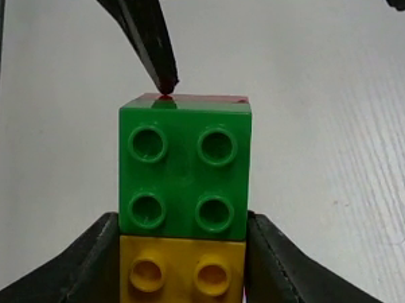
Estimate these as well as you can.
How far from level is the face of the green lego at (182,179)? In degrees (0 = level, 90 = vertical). 36°
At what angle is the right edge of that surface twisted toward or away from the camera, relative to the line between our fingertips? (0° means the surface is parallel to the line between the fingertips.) 5° toward
